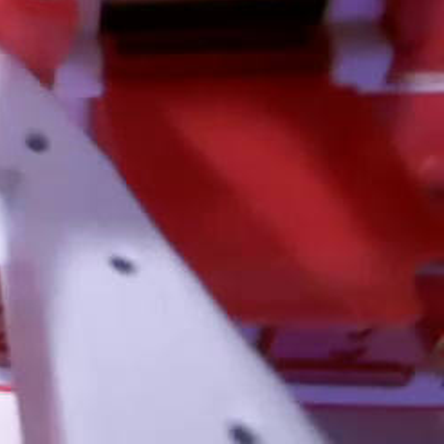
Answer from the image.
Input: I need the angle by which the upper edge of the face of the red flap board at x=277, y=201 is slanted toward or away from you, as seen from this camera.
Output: 37 degrees away
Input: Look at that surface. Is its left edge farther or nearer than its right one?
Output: nearer
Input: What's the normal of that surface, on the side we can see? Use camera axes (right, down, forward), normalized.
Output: [0.16, -0.56, -0.81]
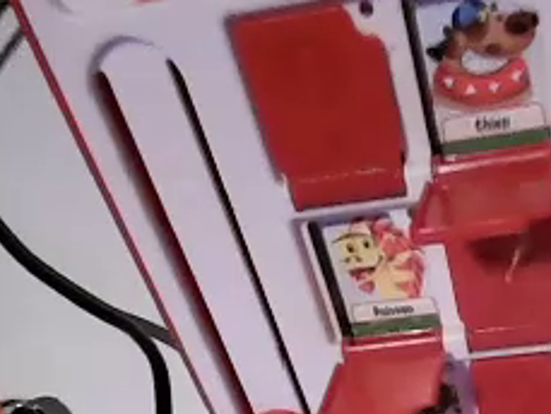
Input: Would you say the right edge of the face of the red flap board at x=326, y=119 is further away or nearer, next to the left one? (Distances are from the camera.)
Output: nearer
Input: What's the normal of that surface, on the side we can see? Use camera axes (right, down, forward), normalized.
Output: [-0.23, 0.35, -0.91]
